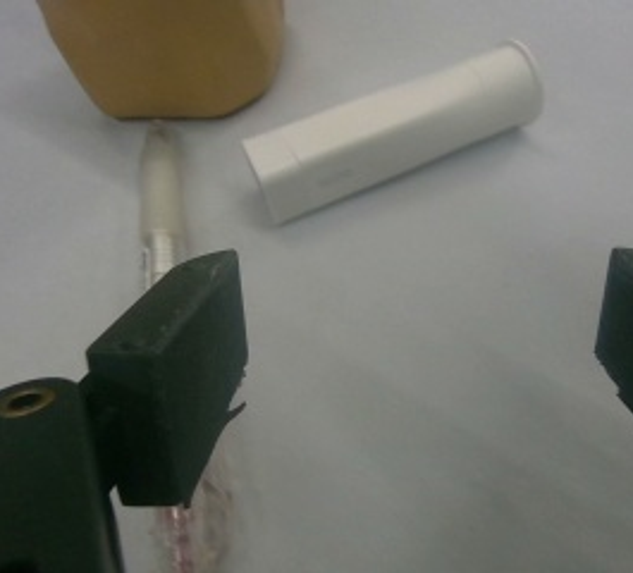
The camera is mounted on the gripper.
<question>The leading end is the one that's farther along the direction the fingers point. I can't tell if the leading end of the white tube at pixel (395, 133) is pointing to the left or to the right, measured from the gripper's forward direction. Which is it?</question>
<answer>right</answer>
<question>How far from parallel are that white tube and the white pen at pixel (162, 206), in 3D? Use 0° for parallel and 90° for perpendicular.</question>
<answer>79°</answer>
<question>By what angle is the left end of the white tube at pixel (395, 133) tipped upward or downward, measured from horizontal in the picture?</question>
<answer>21° down</answer>
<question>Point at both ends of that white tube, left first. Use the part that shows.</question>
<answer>(259, 185) and (539, 78)</answer>
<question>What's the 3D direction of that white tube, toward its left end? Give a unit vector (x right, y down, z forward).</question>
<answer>(-0.92, 0.40, -0.05)</answer>
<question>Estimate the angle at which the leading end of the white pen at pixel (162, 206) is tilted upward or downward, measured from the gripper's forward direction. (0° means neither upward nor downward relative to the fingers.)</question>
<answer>40° up</answer>
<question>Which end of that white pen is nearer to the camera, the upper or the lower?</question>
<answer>lower</answer>
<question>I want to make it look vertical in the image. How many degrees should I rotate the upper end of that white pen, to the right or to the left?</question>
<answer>turn it 2° right</answer>
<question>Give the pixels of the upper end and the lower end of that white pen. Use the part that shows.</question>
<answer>(159, 122) and (164, 287)</answer>
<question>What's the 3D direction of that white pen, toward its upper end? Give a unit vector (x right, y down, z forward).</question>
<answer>(-0.18, -0.83, 0.54)</answer>
